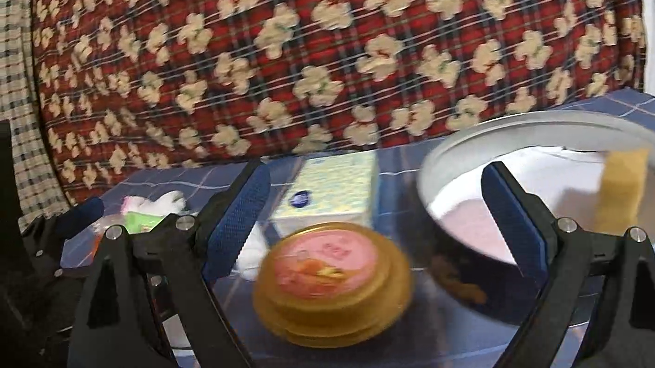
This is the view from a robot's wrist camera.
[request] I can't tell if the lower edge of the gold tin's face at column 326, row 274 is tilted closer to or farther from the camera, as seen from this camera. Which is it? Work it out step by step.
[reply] Normal (right, down, forward): (-0.22, -0.86, -0.47)
Result: Closer to the camera
